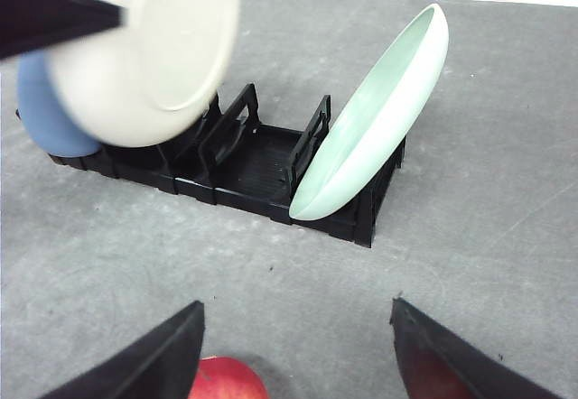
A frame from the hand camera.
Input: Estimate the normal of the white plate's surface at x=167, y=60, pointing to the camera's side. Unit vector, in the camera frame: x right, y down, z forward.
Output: [0.79, 0.42, -0.45]
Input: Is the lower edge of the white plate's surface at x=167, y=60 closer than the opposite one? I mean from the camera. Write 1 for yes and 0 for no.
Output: 0
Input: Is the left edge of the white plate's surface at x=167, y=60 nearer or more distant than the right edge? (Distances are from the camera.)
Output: nearer
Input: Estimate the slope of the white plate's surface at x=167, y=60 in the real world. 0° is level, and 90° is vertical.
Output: 88°
